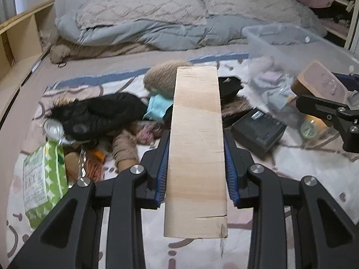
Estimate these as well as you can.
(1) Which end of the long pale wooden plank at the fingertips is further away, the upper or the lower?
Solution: upper
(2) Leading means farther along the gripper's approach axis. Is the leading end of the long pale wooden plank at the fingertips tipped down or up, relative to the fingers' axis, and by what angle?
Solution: up by 35 deg
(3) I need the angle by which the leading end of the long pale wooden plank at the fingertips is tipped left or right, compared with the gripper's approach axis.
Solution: right by 1 deg
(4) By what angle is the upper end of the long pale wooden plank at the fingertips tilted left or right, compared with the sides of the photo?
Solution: 0 deg
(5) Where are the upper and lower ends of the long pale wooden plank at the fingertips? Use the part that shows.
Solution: (x=197, y=66) and (x=195, y=238)
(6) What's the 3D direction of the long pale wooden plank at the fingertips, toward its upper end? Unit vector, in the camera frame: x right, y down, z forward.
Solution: x=0.06, y=-0.90, z=0.43
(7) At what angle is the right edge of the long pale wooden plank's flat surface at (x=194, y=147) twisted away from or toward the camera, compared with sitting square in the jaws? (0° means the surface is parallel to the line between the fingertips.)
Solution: toward by 4 deg
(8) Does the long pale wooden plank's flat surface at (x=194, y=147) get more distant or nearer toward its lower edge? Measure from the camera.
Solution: nearer
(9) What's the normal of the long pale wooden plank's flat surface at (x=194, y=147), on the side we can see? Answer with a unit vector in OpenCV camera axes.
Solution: x=-0.13, y=-0.44, z=-0.89
